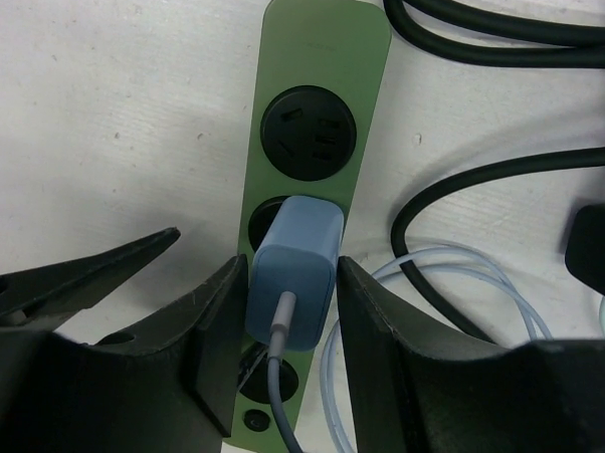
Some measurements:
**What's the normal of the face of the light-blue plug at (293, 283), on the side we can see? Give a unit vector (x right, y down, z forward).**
x=-0.16, y=0.36, z=-0.92

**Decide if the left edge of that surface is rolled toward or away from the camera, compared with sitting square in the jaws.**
away

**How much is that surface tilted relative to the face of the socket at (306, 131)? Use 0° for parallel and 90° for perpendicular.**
5 degrees

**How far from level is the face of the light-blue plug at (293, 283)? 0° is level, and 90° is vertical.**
6 degrees

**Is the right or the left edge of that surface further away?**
left

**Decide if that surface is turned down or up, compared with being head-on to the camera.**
down

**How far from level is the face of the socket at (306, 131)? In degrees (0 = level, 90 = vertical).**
1 degree

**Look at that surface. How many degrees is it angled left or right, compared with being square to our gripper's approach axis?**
left by 9 degrees

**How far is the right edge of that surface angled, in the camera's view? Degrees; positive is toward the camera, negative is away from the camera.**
7

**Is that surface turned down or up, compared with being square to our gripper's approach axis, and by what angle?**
up by 25 degrees

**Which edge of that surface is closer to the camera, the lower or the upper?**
upper

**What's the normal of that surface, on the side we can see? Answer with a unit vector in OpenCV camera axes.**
x=-0.13, y=0.44, z=-0.89

